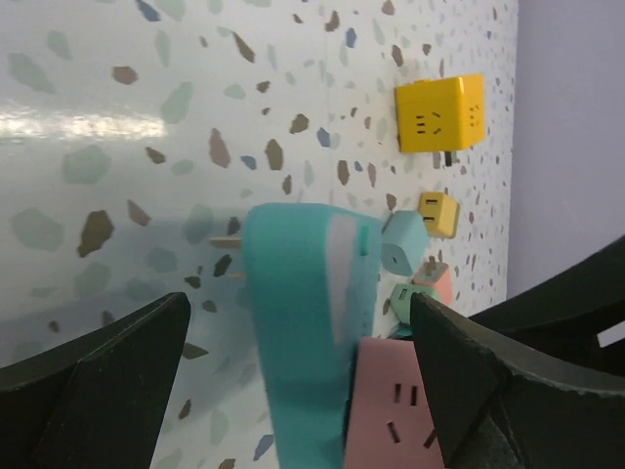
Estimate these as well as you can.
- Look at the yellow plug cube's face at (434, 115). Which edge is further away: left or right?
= Left.
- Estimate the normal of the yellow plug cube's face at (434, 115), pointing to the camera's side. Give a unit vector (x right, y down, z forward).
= (-0.63, 0.34, -0.70)
